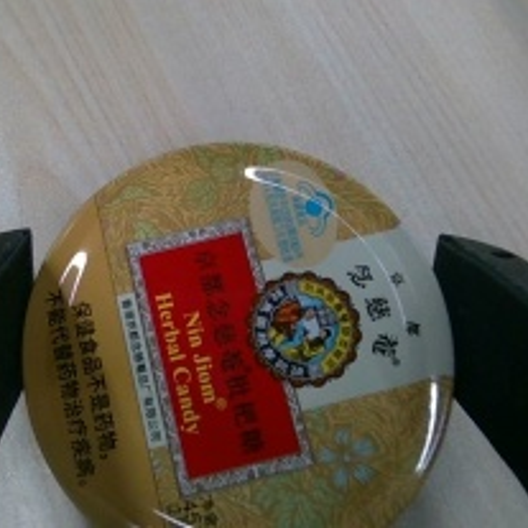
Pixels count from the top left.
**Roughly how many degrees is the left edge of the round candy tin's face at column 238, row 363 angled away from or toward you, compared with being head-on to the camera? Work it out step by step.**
Normal (right, down, forward): x=0.14, y=-0.11, z=-0.98
Result: Toward by 5°.

